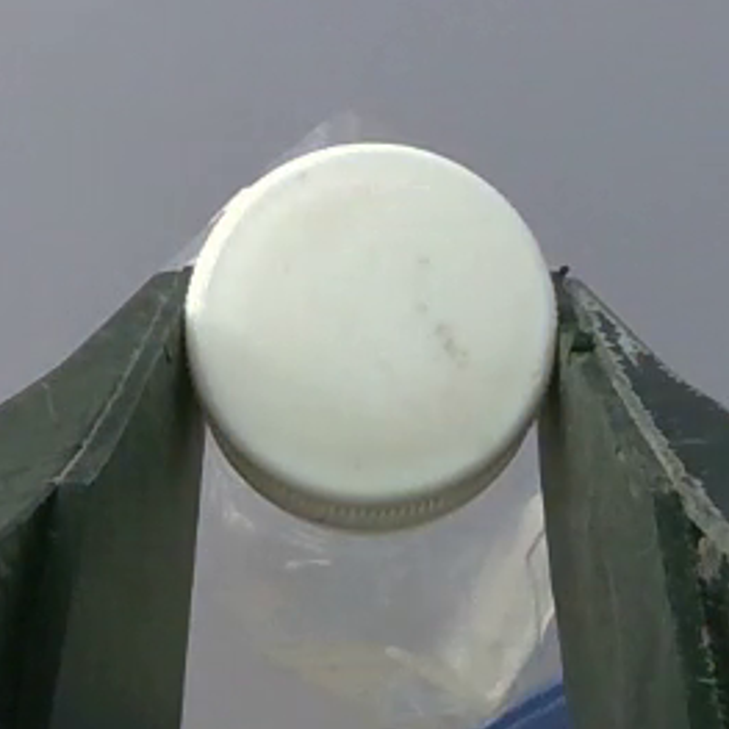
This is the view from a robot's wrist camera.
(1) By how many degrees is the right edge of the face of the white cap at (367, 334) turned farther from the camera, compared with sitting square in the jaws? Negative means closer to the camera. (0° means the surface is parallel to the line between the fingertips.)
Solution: 0
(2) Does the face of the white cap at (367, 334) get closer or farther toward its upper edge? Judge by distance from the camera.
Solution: Farther.
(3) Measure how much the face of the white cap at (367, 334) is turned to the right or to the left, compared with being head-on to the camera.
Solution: Left by 1 deg.
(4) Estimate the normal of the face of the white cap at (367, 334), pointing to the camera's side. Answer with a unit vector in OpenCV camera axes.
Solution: x=-0.02, y=-0.17, z=-0.99
